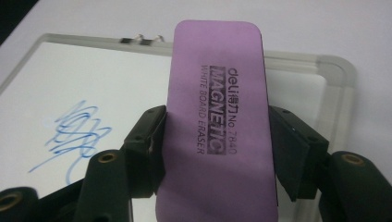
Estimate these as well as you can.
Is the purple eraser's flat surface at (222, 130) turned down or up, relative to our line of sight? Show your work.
Normal (right, down, forward): (-0.07, -0.32, -0.94)
Result: up
